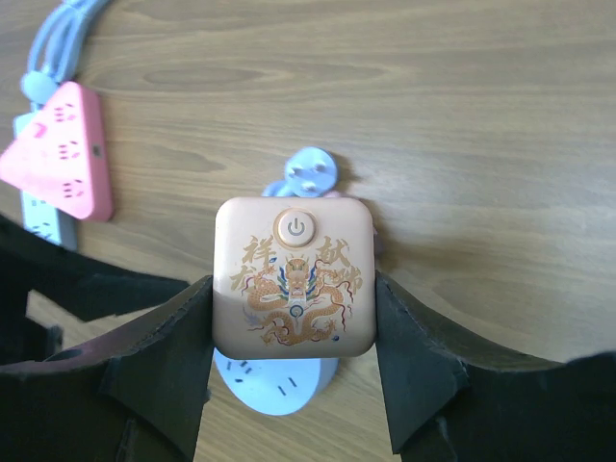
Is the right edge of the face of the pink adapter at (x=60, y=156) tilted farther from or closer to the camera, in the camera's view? closer to the camera
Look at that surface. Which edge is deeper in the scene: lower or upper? the upper edge
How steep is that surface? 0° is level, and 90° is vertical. 20 degrees
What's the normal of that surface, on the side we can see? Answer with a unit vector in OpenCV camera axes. x=-0.19, y=-0.08, z=-0.98
